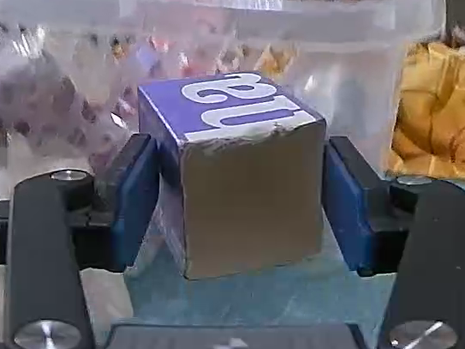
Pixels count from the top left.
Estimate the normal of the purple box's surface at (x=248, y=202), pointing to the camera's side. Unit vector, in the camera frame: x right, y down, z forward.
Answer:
x=0.22, y=0.40, z=-0.89
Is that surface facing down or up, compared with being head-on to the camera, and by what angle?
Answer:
down by 27 degrees
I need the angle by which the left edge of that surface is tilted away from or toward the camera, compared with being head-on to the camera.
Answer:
toward by 16 degrees
